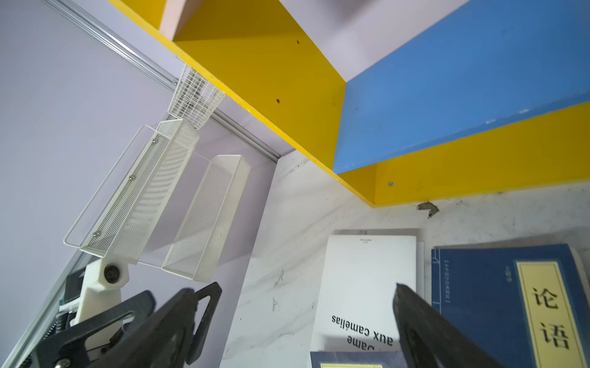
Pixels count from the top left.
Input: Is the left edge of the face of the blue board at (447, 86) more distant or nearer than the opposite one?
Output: More distant.
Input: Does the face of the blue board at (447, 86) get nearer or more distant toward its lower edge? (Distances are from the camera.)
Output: Nearer.
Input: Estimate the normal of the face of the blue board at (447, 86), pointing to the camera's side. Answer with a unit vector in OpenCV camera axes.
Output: [-0.72, -0.44, -0.53]
